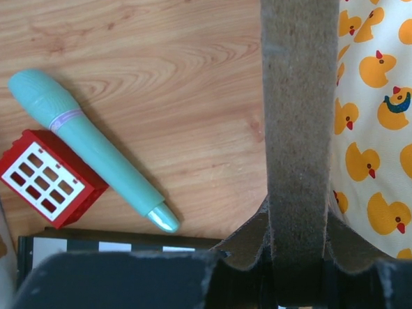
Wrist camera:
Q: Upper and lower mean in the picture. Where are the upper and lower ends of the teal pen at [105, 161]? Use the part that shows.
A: [18, 72] and [174, 231]
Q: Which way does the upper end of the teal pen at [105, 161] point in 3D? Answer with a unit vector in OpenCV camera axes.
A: (-0.66, -0.75, 0.07)
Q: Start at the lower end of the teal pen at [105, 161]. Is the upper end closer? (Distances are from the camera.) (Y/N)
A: N
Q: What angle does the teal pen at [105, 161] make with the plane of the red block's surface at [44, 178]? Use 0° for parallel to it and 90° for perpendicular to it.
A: 4 degrees
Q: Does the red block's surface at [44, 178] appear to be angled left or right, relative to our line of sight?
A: Left
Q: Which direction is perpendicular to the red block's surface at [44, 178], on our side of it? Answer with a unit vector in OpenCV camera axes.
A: (-0.27, 0.05, -0.96)
